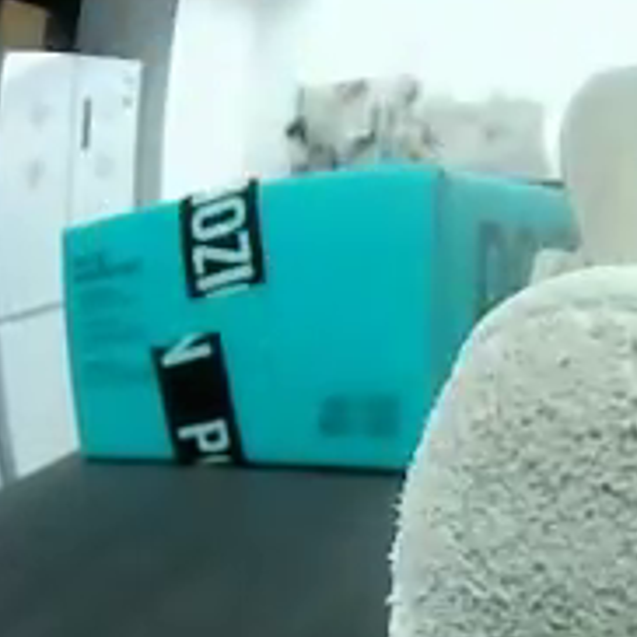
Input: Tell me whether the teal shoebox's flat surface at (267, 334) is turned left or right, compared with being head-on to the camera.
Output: left
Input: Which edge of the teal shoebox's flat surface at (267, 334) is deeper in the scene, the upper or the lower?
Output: the lower edge
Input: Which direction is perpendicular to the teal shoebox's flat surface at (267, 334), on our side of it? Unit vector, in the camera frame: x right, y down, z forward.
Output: [-0.53, 0.13, -0.84]
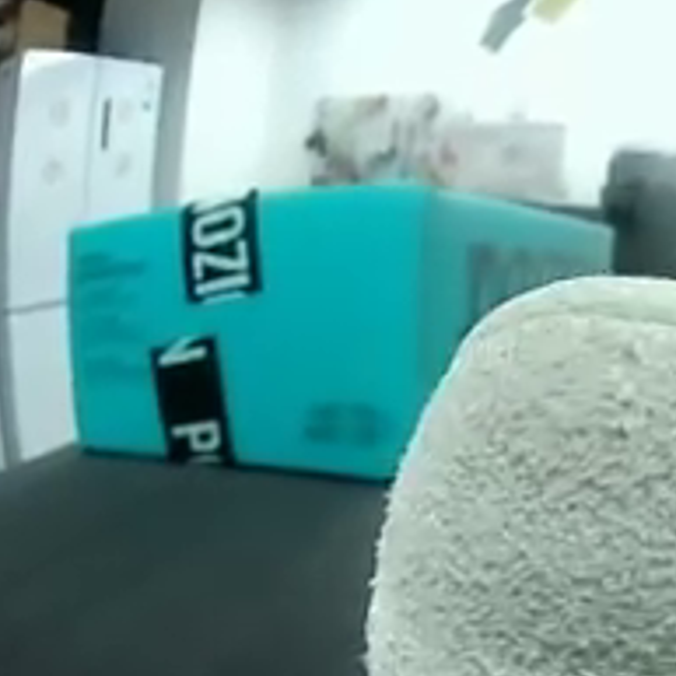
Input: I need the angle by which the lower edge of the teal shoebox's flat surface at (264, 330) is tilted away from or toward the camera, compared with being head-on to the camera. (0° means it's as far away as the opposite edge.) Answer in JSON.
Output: {"direction": "away", "degrees": 8}
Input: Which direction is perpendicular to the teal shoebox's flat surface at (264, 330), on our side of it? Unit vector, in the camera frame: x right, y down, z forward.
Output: [-0.53, 0.11, -0.84]
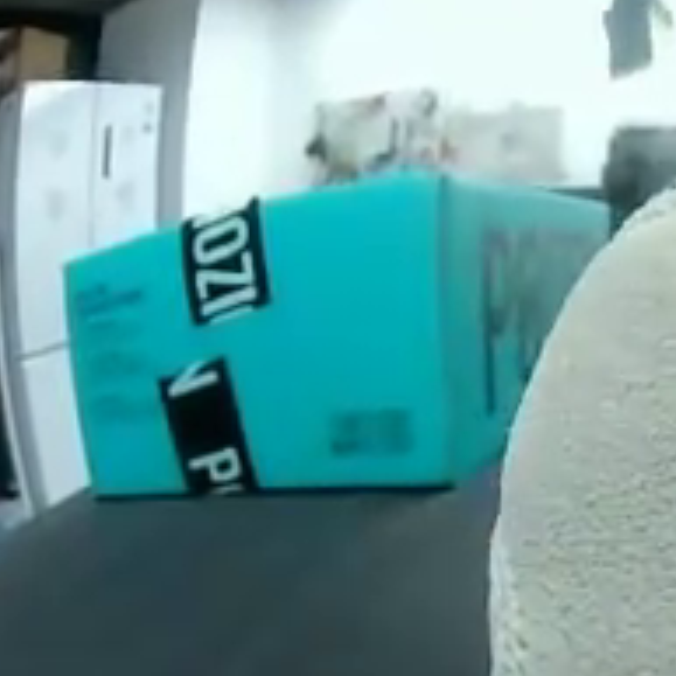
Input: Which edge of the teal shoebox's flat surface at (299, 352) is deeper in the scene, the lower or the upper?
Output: the lower edge
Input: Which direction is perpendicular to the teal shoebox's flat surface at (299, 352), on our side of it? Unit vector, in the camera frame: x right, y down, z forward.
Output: [-0.49, 0.15, -0.86]
